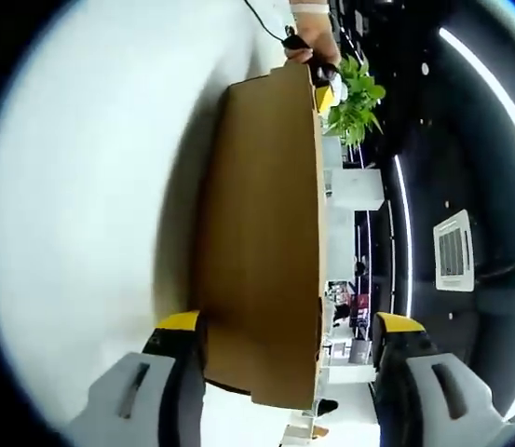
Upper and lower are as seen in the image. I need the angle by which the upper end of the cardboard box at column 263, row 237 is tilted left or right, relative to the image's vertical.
Right by 2°
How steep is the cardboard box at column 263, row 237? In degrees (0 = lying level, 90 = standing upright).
1°
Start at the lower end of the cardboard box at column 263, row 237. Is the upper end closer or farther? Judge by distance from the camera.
Farther
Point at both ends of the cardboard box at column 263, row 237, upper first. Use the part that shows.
column 274, row 62 and column 261, row 410
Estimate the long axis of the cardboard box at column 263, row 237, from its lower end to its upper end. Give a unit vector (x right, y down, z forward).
x=0.05, y=-0.97, z=0.25
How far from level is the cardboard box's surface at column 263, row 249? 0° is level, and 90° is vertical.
86°
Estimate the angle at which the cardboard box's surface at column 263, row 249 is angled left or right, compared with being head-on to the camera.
Left by 25°
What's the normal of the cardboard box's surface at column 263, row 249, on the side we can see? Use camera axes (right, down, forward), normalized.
x=-0.45, y=-0.24, z=-0.86
